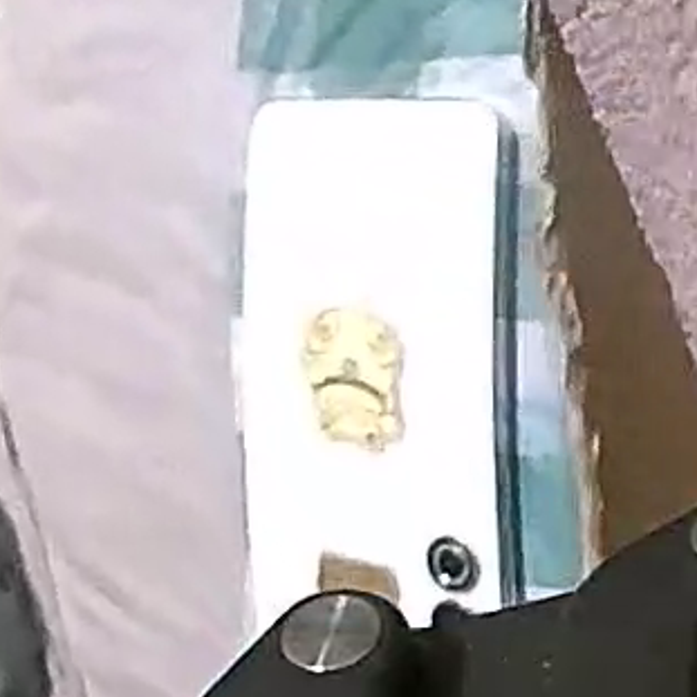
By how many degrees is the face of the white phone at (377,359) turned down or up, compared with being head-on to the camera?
2 degrees down

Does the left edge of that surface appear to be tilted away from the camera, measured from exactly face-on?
Yes

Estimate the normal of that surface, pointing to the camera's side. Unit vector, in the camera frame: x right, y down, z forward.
x=-0.58, y=0.01, z=-0.81

